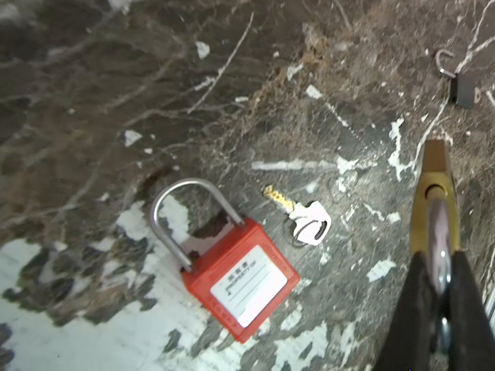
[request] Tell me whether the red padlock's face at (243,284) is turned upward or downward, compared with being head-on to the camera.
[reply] Down
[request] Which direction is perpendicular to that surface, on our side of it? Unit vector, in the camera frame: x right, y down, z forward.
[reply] [0.28, 0.15, -0.95]
